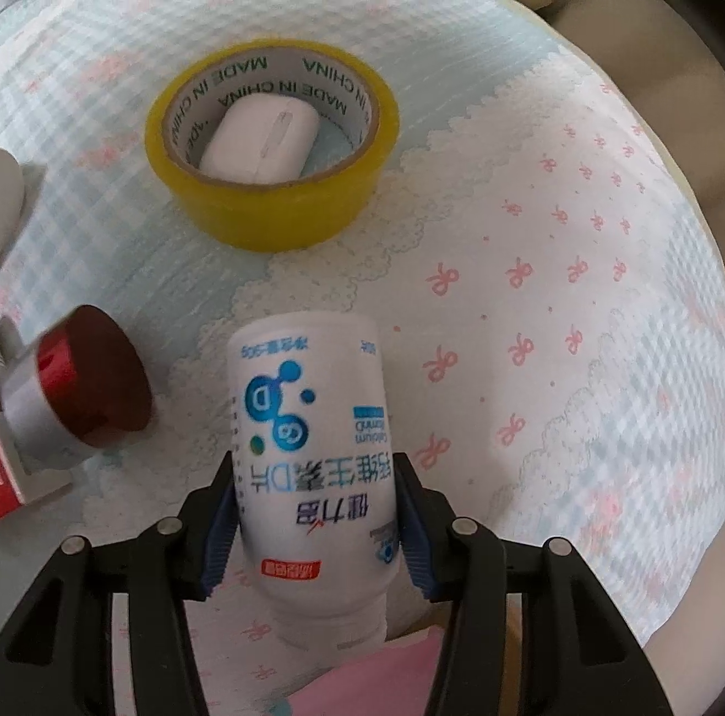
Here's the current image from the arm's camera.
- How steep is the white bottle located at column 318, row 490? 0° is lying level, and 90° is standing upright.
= 8°
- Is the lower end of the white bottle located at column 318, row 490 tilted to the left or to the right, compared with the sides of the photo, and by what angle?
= To the right by 5°
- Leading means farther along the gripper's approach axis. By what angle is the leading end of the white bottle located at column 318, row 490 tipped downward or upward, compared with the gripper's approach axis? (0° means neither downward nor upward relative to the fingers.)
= Upward by 67°
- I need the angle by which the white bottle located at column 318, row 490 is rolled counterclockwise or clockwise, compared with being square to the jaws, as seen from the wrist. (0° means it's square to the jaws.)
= Counterclockwise by 5°
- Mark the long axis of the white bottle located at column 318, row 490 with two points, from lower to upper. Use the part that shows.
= column 333, row 664 and column 304, row 312
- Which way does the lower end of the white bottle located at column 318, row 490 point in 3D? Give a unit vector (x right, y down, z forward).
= [0.10, 0.98, -0.16]
